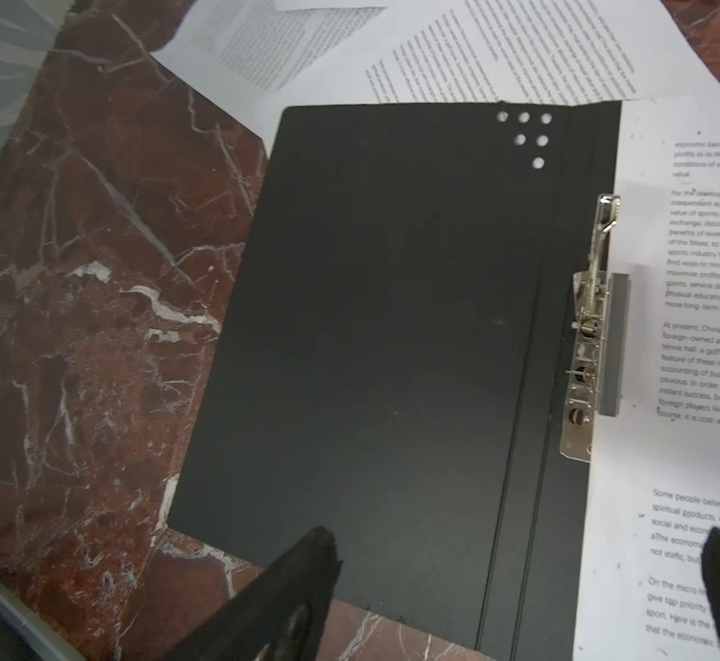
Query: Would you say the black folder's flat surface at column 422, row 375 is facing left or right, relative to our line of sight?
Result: left
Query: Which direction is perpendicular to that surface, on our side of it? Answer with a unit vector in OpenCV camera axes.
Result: (-0.58, -0.19, -0.79)
